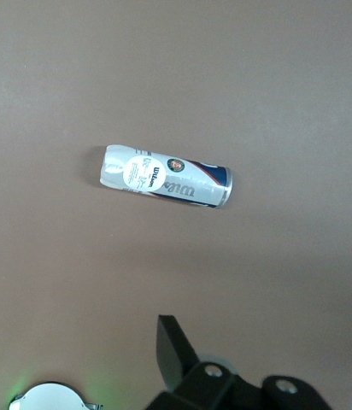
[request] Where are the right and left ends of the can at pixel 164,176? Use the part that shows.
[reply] 231,191 and 102,163
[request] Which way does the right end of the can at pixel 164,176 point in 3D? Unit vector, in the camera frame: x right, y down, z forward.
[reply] x=0.94, y=0.21, z=0.27
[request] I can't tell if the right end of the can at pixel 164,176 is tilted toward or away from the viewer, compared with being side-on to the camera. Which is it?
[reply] away
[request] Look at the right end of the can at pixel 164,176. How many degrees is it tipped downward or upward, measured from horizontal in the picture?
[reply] down by 12 degrees
